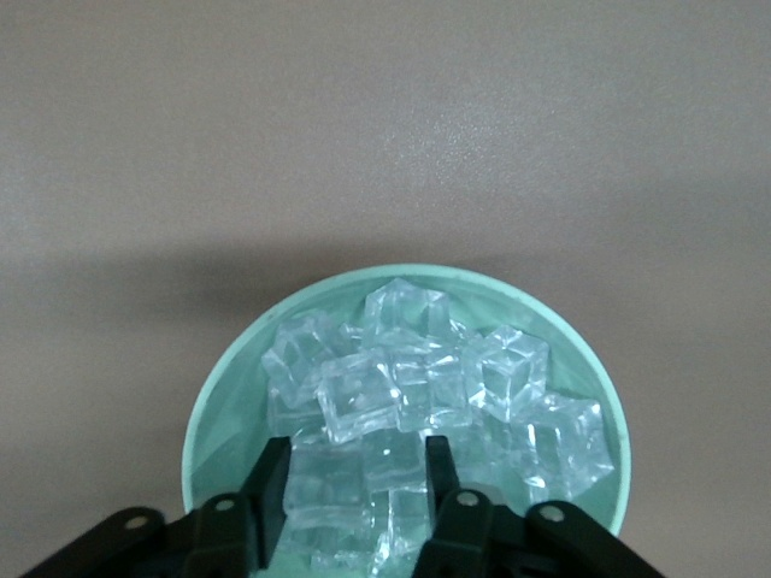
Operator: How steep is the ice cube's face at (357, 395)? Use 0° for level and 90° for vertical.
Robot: 7 deg
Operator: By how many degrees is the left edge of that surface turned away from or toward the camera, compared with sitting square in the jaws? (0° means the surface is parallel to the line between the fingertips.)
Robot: 0 deg
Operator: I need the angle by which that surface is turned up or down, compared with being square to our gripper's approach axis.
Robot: 5 deg up
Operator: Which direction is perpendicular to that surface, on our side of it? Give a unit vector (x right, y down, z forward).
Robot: (0.01, 0.03, -1.00)
